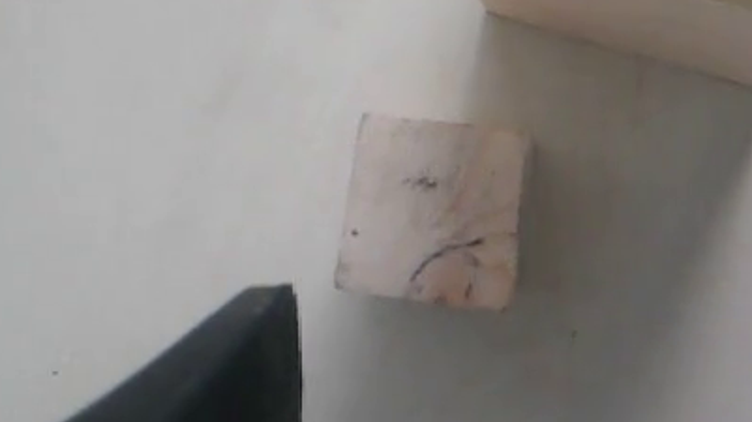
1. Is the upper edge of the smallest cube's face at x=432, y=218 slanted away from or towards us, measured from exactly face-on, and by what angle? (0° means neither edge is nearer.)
0°
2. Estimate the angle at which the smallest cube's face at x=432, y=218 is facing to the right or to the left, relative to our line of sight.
8° to the left
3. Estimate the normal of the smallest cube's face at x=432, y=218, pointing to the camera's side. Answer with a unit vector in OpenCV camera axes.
(-0.20, -0.01, -0.98)
